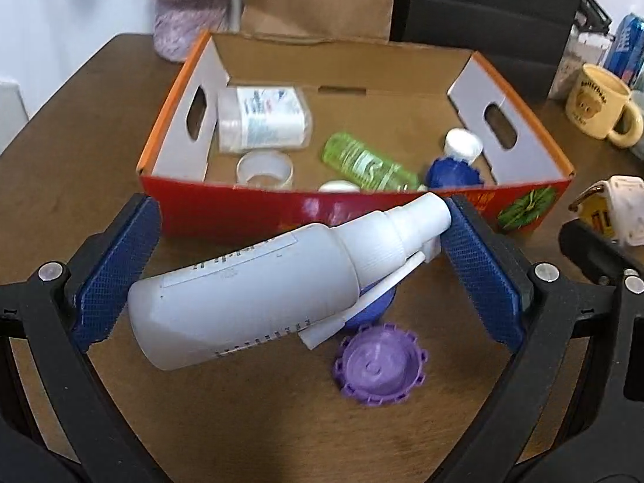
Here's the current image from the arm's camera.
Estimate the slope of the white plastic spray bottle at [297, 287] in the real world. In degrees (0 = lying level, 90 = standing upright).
4 degrees.
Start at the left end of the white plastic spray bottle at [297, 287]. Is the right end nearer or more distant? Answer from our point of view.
More distant.
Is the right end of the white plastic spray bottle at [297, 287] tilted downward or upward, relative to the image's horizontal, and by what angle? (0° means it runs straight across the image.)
22 degrees upward.
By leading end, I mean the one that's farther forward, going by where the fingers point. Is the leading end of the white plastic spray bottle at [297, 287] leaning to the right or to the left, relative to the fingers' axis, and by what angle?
66 degrees to the right.
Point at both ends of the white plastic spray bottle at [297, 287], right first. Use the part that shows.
[450, 211] and [135, 337]
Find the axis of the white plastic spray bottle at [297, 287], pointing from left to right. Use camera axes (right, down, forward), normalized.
[0.88, -0.37, 0.30]
